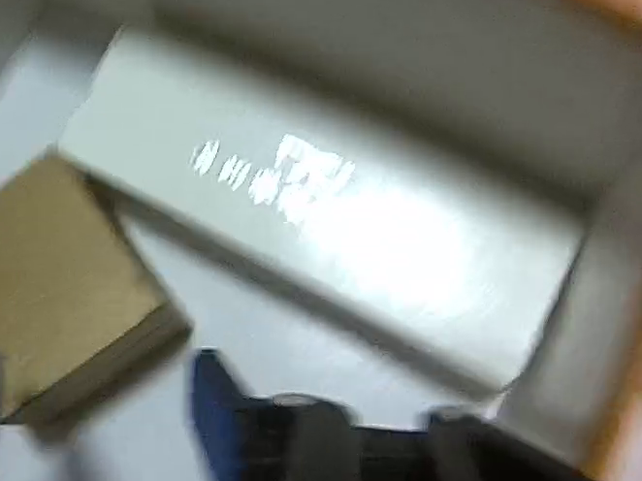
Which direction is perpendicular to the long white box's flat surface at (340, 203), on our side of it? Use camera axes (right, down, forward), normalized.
(-0.04, -0.24, -0.97)

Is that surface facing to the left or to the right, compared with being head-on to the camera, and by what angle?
To the left by 1 degree.

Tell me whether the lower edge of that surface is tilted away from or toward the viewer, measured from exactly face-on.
Toward the viewer.

